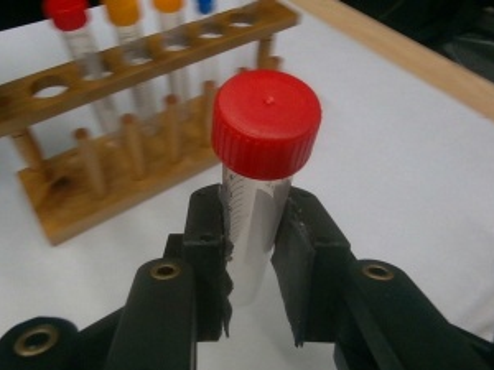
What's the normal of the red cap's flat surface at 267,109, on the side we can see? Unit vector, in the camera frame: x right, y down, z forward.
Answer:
[0.10, -0.56, -0.82]
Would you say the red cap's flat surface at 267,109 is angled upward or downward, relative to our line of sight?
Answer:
up
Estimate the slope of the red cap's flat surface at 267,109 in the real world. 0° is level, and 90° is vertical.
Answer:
5°
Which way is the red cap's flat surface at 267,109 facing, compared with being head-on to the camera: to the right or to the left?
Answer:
right
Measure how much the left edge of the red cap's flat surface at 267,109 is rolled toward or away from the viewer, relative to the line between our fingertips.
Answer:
toward by 1°
